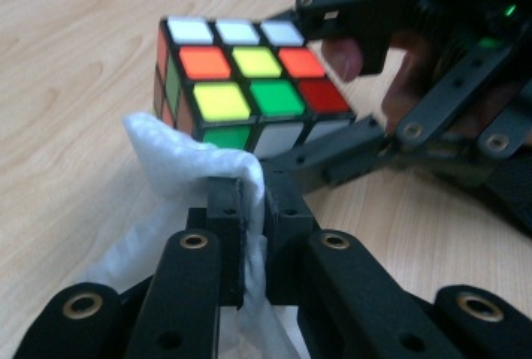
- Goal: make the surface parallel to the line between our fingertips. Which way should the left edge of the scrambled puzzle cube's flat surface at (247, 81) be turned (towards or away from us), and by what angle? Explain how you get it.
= Normal (right, down, forward): [0.29, -0.52, -0.80]
Line between the fingertips: [0.99, 0.01, 0.15]
Result: turn it 9° away from us
